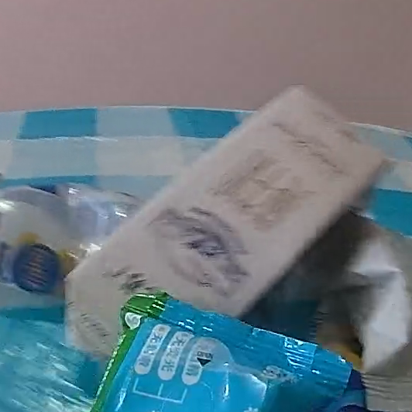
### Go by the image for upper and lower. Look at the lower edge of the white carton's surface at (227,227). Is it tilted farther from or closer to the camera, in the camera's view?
closer

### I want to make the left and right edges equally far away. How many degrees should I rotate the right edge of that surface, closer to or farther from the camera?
turn it 3 degrees closer to the camera

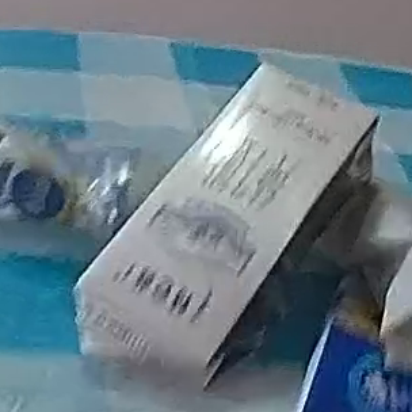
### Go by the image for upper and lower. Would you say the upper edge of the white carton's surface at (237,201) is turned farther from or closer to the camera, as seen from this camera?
farther

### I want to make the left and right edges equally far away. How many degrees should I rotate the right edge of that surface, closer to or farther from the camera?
turn it 4 degrees closer to the camera

